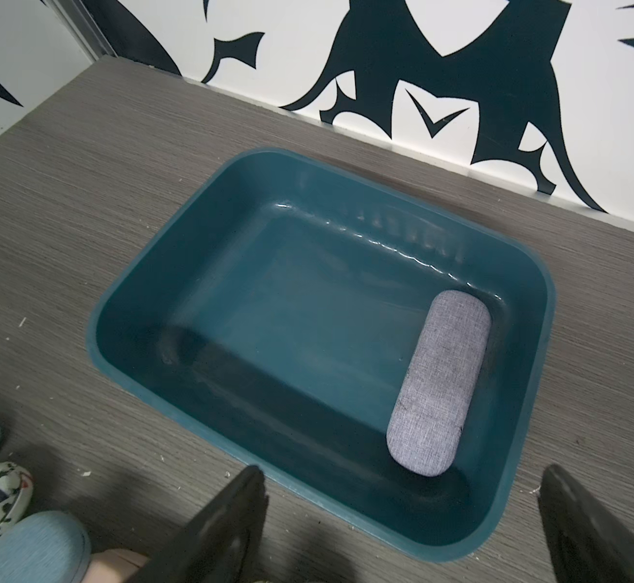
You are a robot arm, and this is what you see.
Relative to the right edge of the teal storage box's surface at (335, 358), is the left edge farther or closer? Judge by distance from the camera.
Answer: farther
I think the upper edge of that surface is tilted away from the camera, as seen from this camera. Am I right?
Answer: yes
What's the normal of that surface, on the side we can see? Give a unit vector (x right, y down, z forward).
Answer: (-0.23, -0.45, -0.86)
